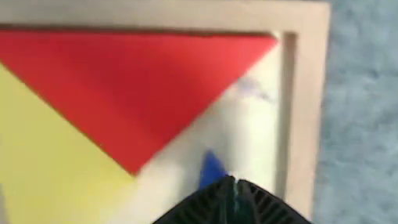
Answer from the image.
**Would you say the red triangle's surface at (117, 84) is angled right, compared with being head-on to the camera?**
no

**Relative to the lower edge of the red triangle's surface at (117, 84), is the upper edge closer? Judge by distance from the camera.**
yes

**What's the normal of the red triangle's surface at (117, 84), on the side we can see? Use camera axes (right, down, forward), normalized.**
[-0.18, 0.30, -0.94]

